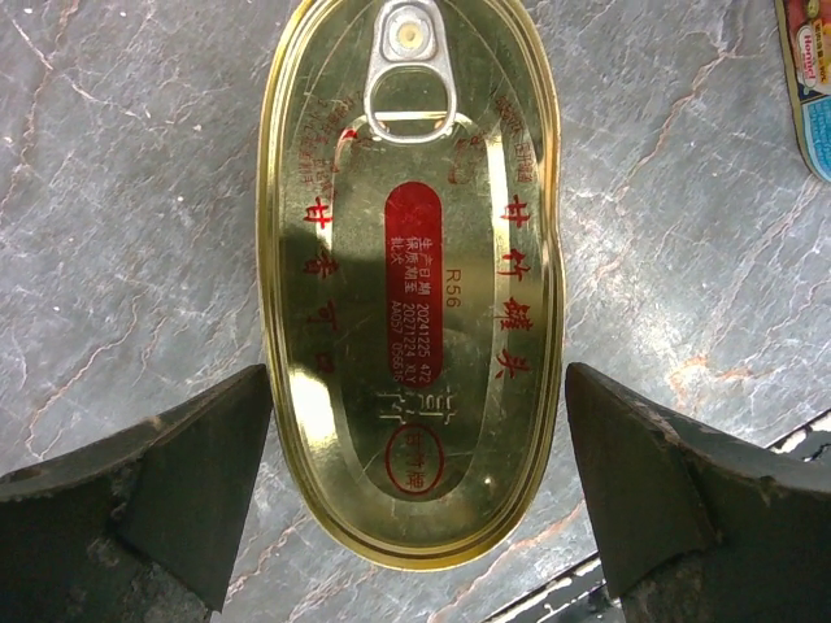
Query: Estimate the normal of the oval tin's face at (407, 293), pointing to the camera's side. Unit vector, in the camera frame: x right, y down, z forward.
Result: (-0.05, 0.14, -0.99)
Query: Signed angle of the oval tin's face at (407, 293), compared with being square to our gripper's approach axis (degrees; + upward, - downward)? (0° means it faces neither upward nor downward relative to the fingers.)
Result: 43
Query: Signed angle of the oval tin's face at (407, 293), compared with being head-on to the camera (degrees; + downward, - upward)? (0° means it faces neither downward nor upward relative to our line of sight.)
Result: 6
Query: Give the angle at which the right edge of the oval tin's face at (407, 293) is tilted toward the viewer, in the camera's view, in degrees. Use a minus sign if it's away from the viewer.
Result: 4
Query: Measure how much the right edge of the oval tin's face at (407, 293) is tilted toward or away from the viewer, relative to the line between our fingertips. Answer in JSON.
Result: {"direction": "toward", "degrees": 2}
